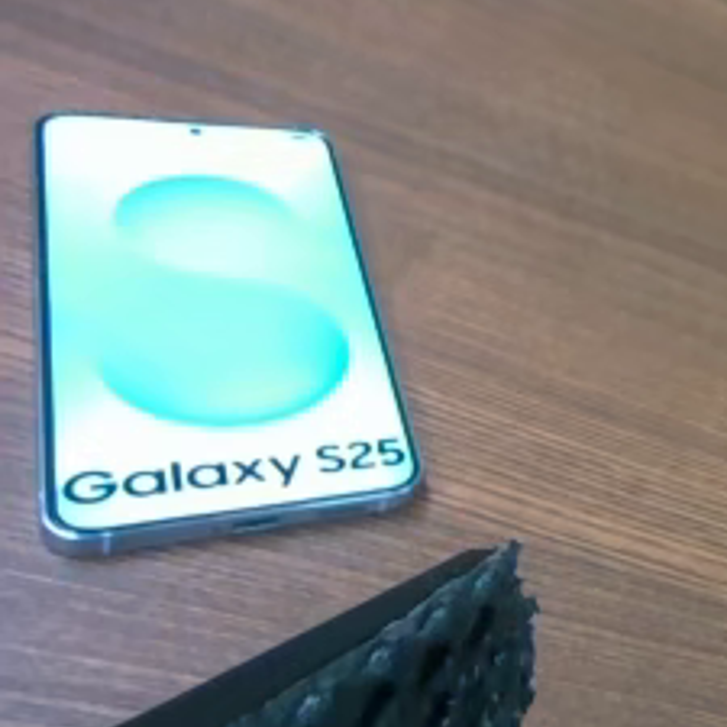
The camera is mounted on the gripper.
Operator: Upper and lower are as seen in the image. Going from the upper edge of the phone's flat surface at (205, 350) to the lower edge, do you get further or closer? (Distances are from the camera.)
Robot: Closer
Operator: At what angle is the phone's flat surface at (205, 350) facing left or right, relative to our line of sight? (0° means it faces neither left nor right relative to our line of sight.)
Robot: 4° right
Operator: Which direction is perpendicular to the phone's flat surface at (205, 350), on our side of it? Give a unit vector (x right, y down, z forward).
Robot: x=0.12, y=-0.68, z=-0.72
